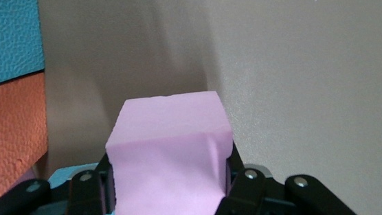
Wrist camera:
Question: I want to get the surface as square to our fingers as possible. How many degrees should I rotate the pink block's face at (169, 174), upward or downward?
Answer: turn it 8 degrees up

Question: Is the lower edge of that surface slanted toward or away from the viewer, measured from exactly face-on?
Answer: away

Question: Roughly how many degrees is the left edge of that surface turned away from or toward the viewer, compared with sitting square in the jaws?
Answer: 5 degrees toward

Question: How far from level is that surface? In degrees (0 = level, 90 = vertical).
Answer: 11 degrees

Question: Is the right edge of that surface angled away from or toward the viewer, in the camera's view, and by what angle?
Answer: 2 degrees away

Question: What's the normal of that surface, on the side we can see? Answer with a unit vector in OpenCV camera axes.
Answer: (0.10, 0.45, -0.89)

